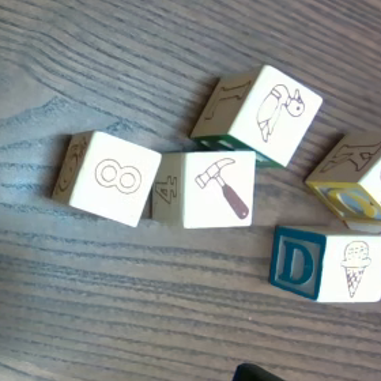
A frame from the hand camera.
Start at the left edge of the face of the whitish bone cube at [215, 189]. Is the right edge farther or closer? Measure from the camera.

farther

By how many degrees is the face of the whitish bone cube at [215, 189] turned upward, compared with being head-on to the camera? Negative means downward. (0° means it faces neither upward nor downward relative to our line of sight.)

-4

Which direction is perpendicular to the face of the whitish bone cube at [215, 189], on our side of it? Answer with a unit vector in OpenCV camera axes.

(0.51, 0.06, -0.86)

